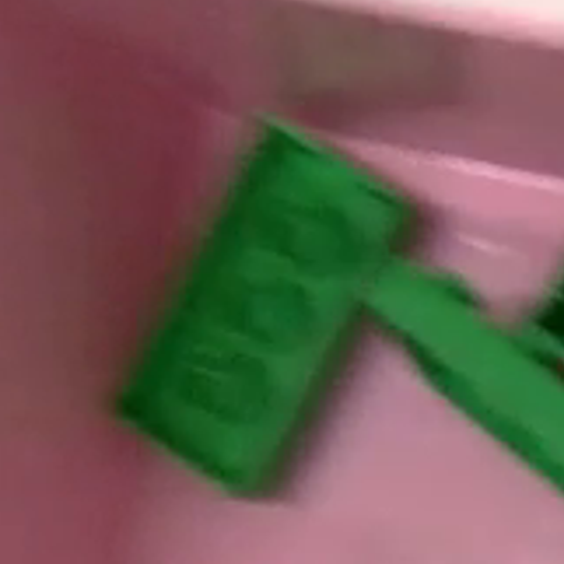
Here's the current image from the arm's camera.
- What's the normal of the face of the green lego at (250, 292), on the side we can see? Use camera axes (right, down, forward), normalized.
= (-0.49, -0.19, -0.85)
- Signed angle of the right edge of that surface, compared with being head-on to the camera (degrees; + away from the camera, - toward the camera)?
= -31
